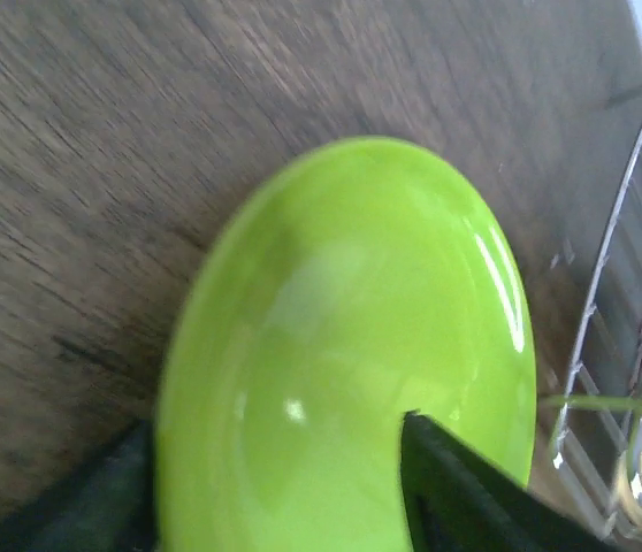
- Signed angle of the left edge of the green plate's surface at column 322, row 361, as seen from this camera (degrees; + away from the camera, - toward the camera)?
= -40
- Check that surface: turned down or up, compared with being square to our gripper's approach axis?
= Up
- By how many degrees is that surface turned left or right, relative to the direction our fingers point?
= Right by 37 degrees
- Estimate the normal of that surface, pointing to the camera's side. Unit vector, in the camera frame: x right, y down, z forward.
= x=0.63, y=-0.04, z=-0.77
